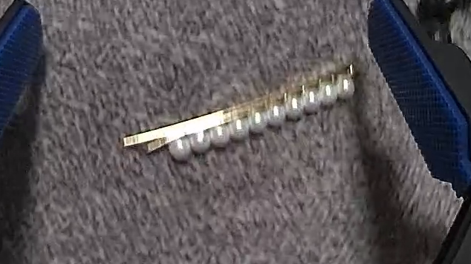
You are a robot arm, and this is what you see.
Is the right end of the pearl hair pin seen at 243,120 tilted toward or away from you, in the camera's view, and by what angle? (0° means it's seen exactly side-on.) Away by 11°
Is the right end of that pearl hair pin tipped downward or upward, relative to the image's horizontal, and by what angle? Up by 19°
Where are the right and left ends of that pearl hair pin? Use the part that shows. 357,76 and 126,154
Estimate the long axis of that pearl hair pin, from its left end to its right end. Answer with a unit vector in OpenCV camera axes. (0.93, -0.32, 0.15)
